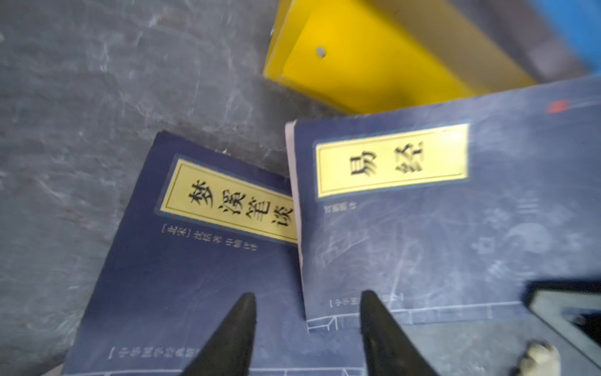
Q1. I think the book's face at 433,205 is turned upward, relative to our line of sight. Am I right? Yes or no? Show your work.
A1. Normal (right, down, forward): x=-0.07, y=0.18, z=-0.98
Result: no

